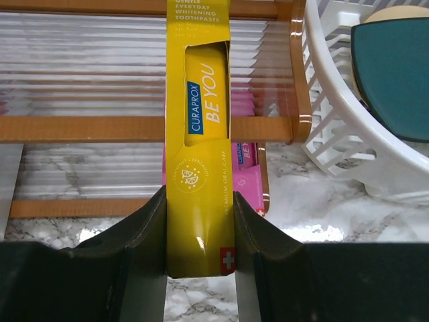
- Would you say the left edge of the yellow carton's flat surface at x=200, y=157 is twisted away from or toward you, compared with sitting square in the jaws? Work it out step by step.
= Normal (right, down, forward): x=0.13, y=-0.27, z=-0.95
Line between the fingertips: x=1.00, y=0.00, z=-0.01
Result: Toward me
